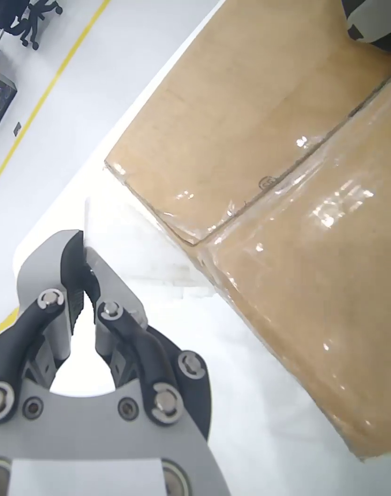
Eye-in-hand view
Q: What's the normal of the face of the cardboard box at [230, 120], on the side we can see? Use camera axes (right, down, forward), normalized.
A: (-0.32, -0.16, -0.93)
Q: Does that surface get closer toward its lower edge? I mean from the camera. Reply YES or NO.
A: YES
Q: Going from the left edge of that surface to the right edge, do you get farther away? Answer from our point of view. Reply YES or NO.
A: NO
